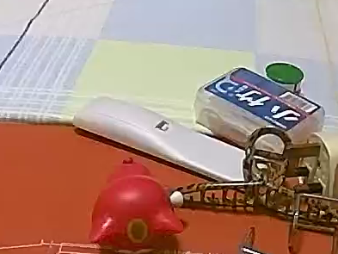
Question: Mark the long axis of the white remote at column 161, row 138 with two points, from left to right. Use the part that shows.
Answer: column 77, row 105 and column 245, row 173

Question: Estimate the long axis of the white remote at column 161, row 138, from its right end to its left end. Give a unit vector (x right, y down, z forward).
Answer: [-0.87, -0.35, 0.34]

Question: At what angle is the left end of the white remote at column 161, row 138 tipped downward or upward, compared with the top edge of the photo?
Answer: 22° up

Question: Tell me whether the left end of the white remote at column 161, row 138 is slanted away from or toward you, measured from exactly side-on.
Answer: Away

